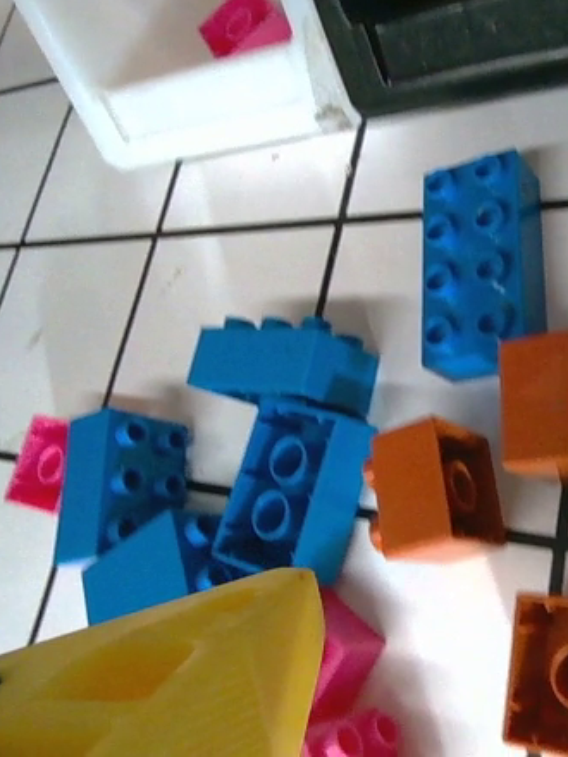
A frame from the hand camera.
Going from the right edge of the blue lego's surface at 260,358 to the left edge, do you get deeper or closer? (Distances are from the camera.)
deeper

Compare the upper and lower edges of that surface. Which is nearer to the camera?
the lower edge

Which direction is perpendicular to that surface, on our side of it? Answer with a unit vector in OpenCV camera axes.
[-0.66, -0.25, -0.71]

